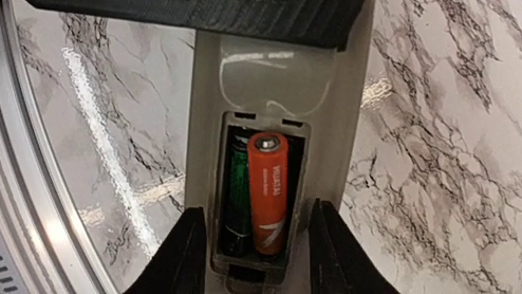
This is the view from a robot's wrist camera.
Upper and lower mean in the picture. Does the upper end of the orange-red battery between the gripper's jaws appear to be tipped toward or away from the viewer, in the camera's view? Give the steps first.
Ends: upper (267, 132); lower (270, 255)
Axis, lower to upper (right, down, forward): [-0.03, -0.87, -0.48]
Result: toward
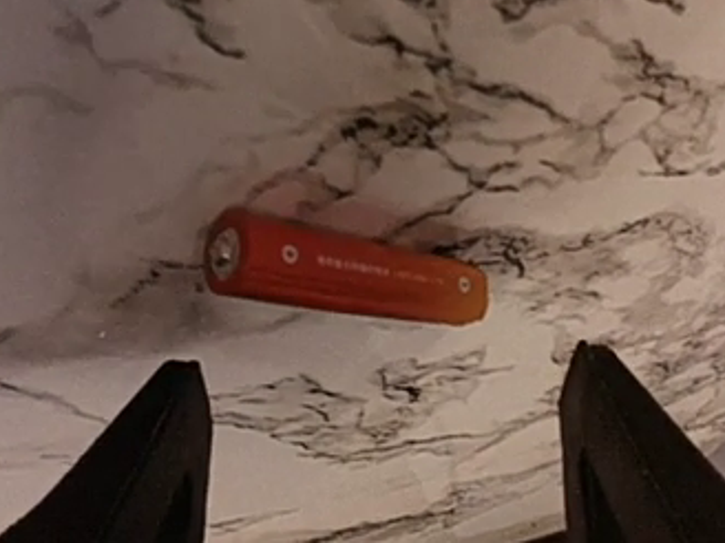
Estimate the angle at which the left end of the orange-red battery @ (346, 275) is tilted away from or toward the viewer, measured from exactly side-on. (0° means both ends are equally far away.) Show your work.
Ends: left (205, 244); right (487, 301)
Axis, right to left (right, down, forward): [-0.76, -0.16, -0.63]
Result: toward by 40°
